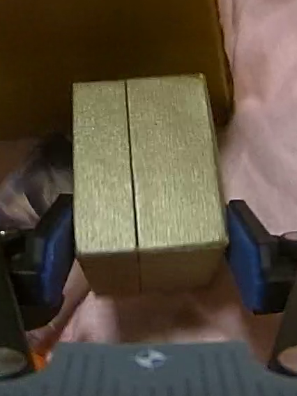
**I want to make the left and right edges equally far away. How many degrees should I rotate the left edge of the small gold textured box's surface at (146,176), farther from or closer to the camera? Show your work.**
Normal (right, down, forward): (-0.04, -0.45, -0.89)
Result: turn it 3° closer to the camera

